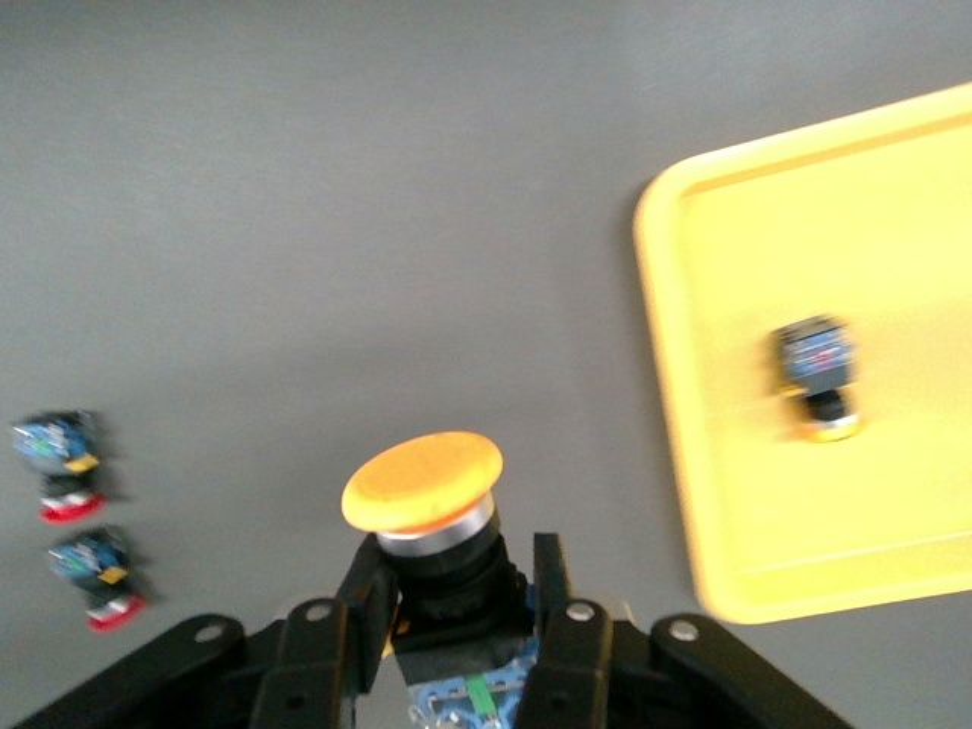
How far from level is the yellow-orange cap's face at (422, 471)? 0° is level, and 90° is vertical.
88°.
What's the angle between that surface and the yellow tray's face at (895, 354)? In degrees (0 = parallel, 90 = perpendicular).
88°.
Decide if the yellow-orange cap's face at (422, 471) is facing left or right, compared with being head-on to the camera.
Left.
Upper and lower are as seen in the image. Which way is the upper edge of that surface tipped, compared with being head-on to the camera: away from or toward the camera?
Away.
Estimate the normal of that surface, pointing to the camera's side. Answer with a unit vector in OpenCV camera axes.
x=-0.16, y=-0.92, z=-0.35
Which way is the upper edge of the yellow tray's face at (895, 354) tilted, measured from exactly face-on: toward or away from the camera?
Toward.
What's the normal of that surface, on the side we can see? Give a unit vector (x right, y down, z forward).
x=-0.06, y=0.33, z=-0.94
